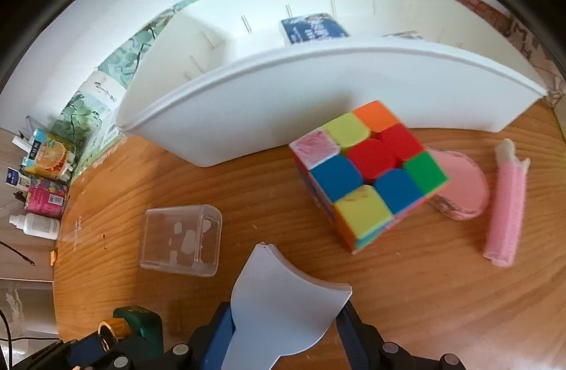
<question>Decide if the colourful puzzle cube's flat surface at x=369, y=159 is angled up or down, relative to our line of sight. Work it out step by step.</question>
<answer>Normal (right, down, forward): x=-0.24, y=-0.39, z=-0.89
Result: Up</answer>
